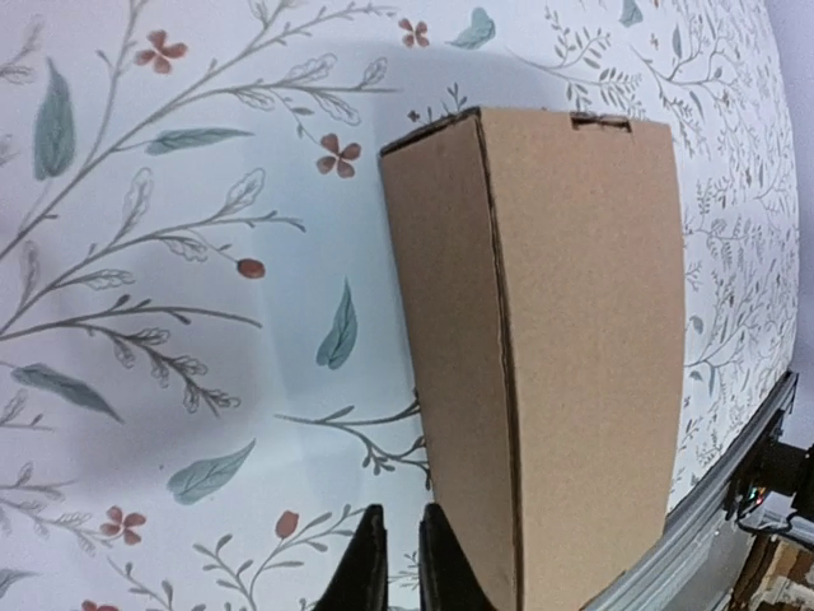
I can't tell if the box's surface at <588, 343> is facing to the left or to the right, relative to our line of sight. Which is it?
To the right
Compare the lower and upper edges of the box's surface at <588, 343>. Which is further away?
The lower edge
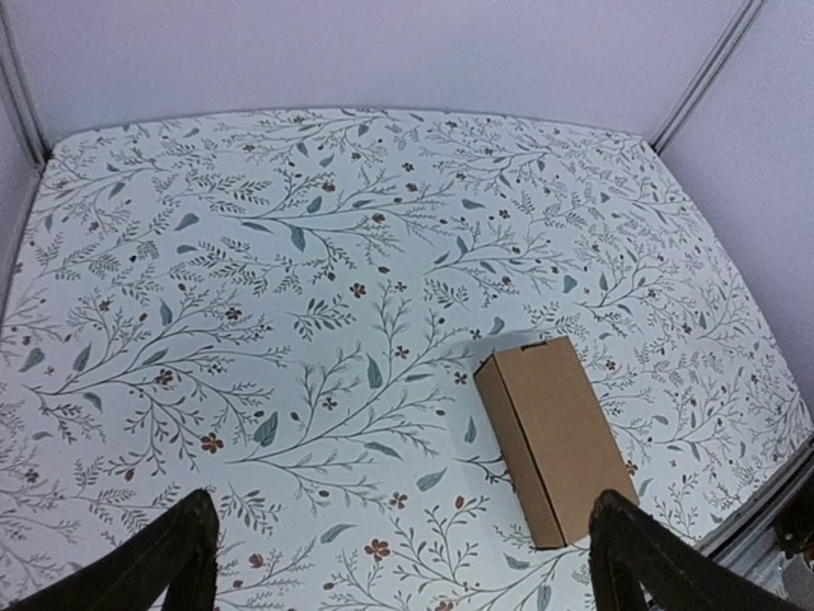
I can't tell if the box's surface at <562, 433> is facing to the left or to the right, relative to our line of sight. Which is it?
To the right
